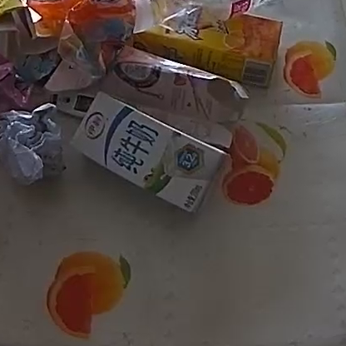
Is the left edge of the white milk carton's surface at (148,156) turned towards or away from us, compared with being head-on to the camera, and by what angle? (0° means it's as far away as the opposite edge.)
away by 15 degrees
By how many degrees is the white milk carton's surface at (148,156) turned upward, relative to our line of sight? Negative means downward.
4
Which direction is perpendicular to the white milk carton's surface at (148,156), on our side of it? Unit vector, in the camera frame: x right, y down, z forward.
[-0.22, -0.04, -0.98]
